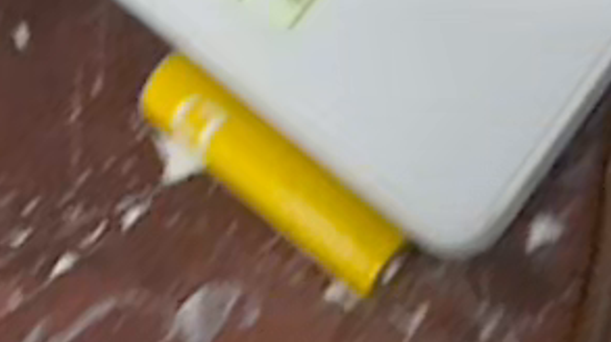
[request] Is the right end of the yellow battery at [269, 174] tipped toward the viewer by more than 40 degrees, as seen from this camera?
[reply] No
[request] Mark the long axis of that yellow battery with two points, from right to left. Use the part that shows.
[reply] [385, 272] and [152, 75]
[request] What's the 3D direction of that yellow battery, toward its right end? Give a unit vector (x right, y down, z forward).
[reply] [0.76, 0.60, -0.26]
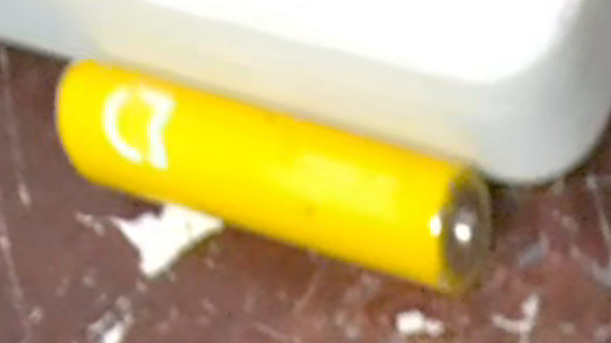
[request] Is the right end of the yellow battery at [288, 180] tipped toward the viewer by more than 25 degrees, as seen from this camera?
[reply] Yes
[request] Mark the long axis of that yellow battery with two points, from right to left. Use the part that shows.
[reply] [490, 246] and [58, 106]
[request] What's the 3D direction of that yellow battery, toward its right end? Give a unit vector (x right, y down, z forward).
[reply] [0.81, 0.16, -0.56]
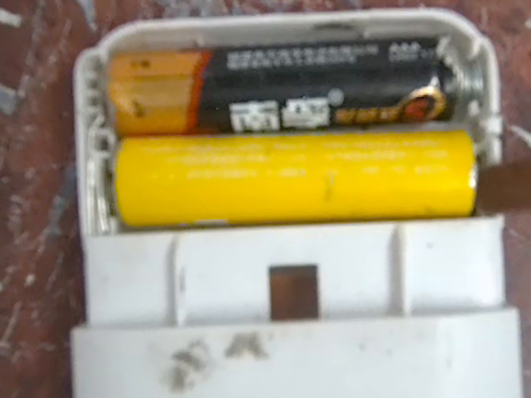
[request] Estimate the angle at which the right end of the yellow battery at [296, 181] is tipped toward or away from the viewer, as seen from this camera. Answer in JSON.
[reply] {"direction": "toward", "degrees": 1}
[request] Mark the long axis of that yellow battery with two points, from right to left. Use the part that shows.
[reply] [475, 174] and [113, 187]
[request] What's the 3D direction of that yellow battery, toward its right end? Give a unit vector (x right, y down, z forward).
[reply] [1.00, -0.03, -0.06]
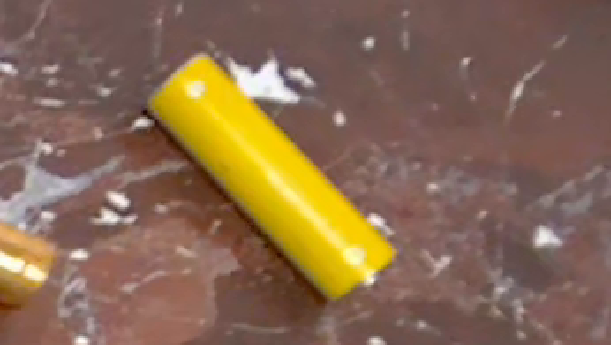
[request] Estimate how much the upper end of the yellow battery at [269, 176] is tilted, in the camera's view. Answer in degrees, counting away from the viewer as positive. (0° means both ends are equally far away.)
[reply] 3
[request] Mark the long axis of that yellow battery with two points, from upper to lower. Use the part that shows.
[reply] [176, 74] and [365, 283]
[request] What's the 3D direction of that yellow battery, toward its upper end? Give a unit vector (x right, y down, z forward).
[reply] [-0.64, -0.77, 0.04]
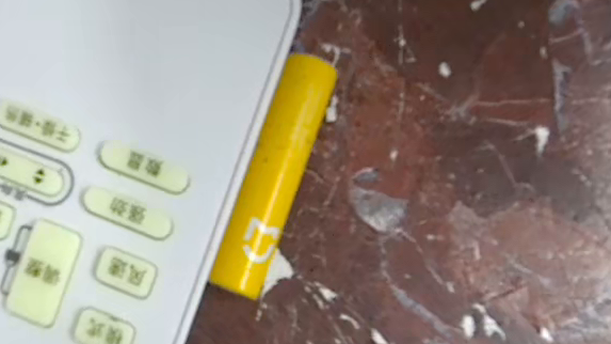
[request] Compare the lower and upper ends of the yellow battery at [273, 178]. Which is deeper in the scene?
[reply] The upper end
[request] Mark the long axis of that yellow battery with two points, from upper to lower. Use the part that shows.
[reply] [316, 58] and [233, 292]
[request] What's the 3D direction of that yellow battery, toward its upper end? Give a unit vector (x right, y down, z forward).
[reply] [0.33, -0.91, 0.24]
